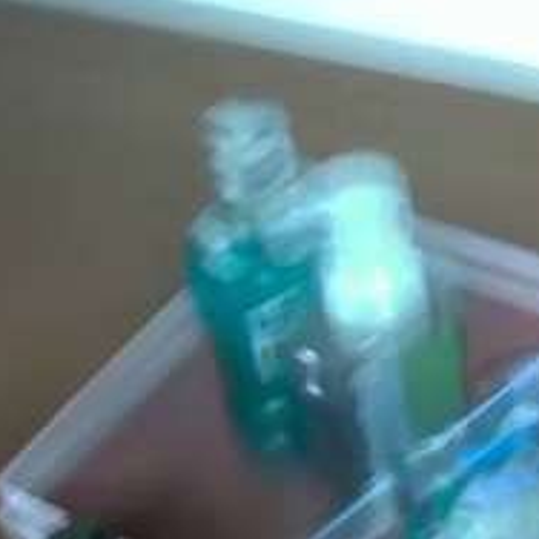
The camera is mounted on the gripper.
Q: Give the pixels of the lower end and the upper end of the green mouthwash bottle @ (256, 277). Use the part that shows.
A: (265, 455) and (248, 101)
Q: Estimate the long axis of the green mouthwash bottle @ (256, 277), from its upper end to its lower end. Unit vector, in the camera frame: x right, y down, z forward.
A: (0.03, 0.83, 0.55)
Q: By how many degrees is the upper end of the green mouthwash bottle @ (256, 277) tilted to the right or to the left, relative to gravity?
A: To the right by 10°
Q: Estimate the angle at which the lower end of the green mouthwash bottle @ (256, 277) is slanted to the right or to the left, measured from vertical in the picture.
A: To the right by 3°
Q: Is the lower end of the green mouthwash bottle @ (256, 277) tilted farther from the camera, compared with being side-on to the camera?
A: Yes
